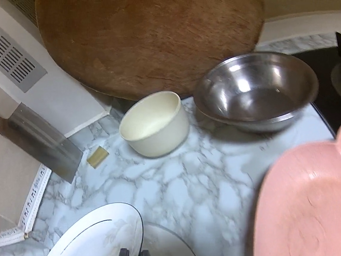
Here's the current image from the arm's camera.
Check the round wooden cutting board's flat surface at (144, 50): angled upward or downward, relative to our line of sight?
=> down
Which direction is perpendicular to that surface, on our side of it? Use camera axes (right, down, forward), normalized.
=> x=0.13, y=0.62, z=-0.78
